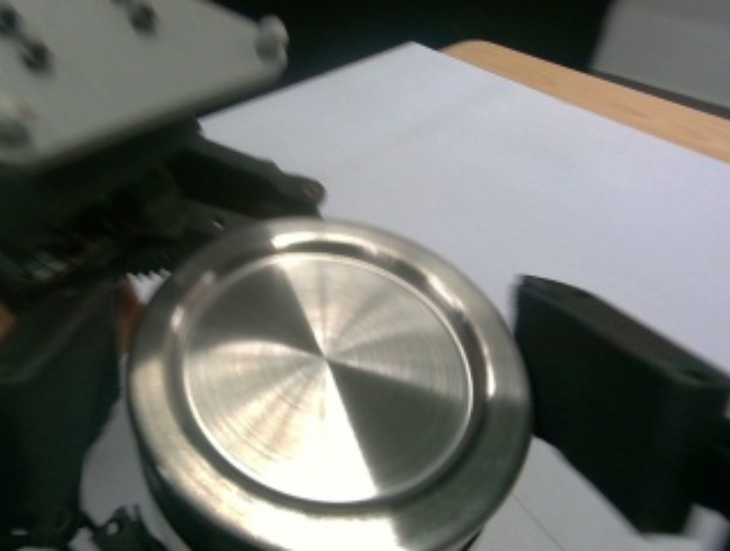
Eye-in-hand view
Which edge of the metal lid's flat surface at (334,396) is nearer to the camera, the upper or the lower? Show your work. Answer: Normal (right, down, forward): x=0.20, y=-0.59, z=-0.78
Result: Lower
